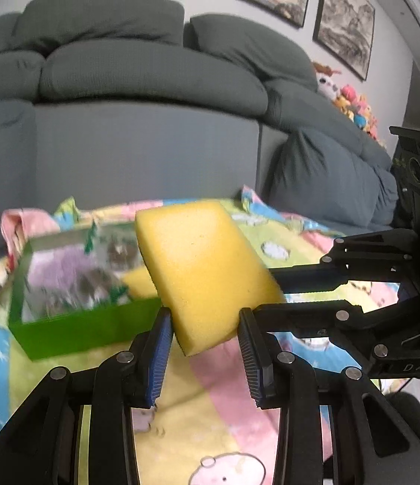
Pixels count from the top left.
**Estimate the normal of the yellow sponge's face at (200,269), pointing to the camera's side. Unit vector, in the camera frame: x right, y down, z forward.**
(0.26, -0.63, -0.73)

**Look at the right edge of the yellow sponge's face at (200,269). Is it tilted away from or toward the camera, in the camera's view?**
away

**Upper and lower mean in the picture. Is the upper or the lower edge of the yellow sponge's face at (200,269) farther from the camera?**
upper

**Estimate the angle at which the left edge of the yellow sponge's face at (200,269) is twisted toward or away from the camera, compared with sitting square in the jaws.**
toward by 14°

